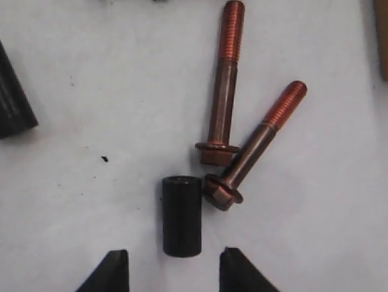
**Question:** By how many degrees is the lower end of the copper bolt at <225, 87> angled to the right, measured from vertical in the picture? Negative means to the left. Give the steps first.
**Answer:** Ends: lower <216, 165>; upper <235, 0>
Result: -7

